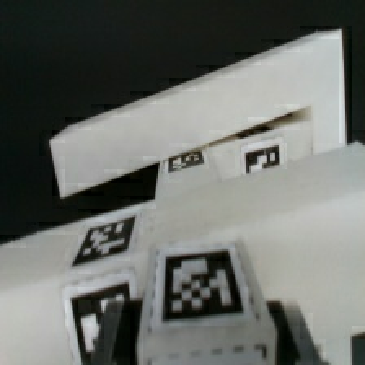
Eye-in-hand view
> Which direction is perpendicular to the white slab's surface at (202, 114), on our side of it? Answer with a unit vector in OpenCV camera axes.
(0.02, 0.26, -0.97)
